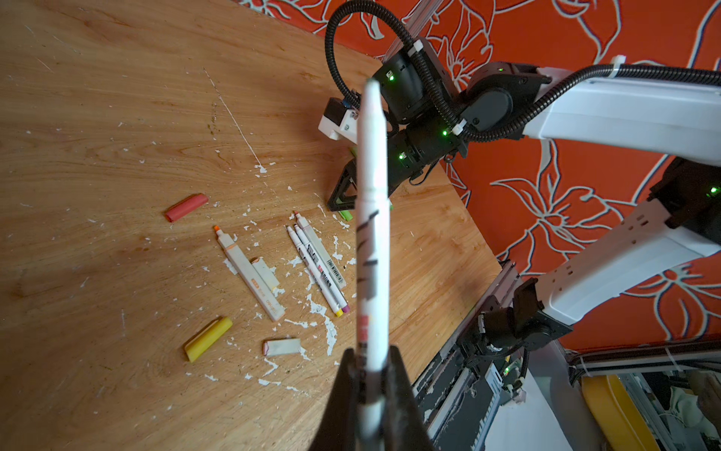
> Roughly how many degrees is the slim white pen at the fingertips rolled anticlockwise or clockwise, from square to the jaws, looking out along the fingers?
0°
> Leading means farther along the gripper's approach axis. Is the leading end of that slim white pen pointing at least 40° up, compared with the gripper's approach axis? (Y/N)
Y
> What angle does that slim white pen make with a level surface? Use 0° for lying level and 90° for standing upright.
26°
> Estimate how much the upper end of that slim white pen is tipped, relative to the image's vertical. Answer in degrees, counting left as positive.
0
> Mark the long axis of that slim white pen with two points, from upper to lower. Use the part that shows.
(371, 79) and (373, 449)
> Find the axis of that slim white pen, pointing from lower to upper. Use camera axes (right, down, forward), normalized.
(0.00, -1.00, -0.01)
